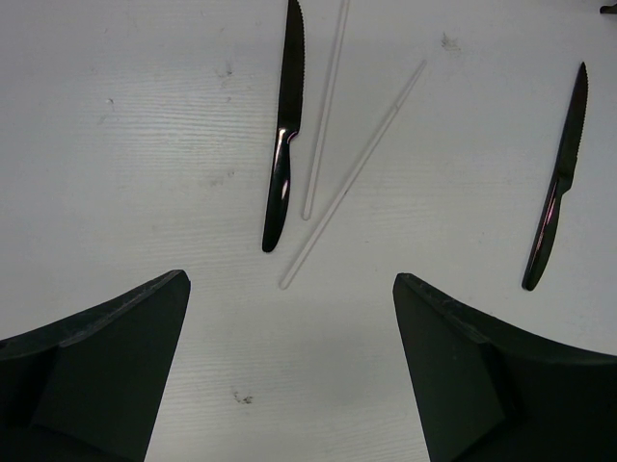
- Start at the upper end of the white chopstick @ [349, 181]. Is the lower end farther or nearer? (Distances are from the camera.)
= Nearer
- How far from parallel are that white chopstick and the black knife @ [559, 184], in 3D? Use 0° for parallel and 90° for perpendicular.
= 18°
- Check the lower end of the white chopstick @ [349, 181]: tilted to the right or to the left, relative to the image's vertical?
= To the left
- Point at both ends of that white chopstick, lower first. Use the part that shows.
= [281, 289] and [425, 60]
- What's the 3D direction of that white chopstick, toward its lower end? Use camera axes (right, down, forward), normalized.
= x=-0.53, y=0.84, z=-0.07
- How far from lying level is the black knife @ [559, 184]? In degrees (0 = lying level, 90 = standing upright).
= 0°
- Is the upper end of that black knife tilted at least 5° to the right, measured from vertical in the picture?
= Yes
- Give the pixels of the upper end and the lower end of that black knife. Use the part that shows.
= [591, 62] and [530, 290]
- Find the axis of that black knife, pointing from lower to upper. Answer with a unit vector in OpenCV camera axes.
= x=0.25, y=-0.97, z=0.01
